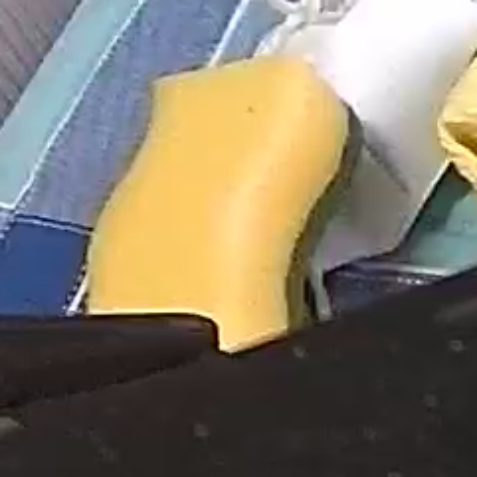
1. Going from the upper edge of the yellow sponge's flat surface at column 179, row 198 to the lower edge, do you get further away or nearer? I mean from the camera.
nearer
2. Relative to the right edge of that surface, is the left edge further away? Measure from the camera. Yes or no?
yes
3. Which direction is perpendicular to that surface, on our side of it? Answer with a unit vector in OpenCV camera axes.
(-0.65, -0.50, -0.57)
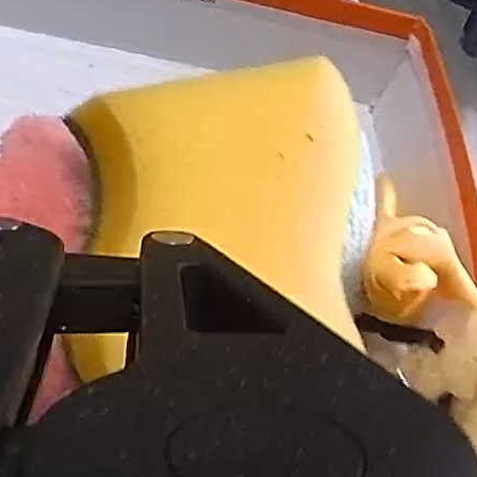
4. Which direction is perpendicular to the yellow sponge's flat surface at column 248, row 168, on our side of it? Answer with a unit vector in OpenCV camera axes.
(0.45, -0.02, -0.89)
